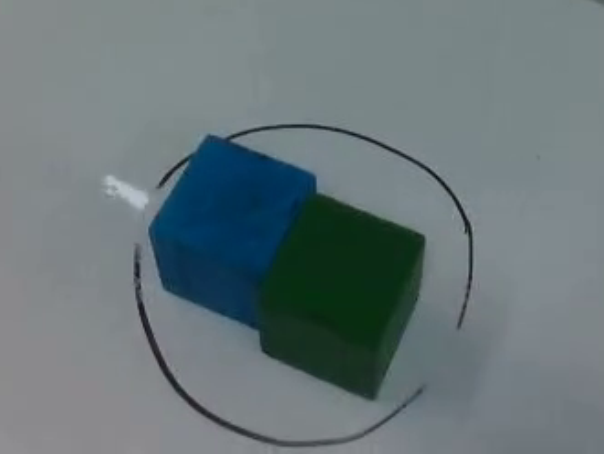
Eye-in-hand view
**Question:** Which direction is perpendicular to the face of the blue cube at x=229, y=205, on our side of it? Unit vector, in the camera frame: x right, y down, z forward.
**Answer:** (-0.02, -0.49, -0.87)

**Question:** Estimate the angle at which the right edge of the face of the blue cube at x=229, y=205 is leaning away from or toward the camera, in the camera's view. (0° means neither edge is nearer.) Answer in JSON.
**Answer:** {"direction": "toward", "degrees": 5}

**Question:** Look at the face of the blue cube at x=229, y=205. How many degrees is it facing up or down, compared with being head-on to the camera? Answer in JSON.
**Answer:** {"direction": "up", "degrees": 31}

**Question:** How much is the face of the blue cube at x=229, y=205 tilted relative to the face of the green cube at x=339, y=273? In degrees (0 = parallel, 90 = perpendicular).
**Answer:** 1°

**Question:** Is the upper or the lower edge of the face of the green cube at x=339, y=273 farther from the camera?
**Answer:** Upper

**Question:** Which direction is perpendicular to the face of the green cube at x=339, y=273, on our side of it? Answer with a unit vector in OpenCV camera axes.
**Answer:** (0.00, -0.49, -0.87)

